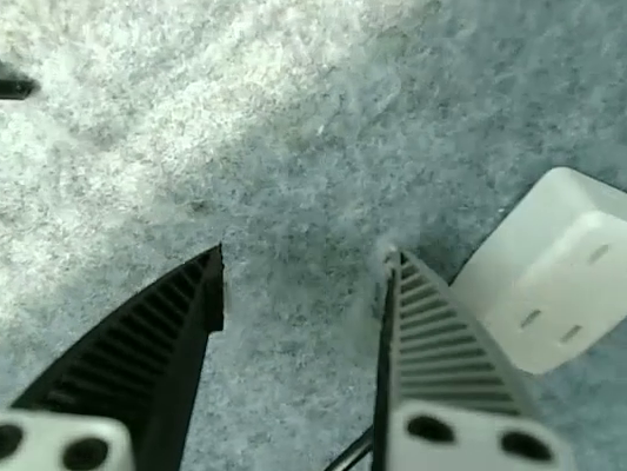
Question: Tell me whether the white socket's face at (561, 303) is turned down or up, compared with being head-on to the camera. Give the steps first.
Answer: Normal (right, down, forward): (-0.05, 0.60, -0.80)
Result: down

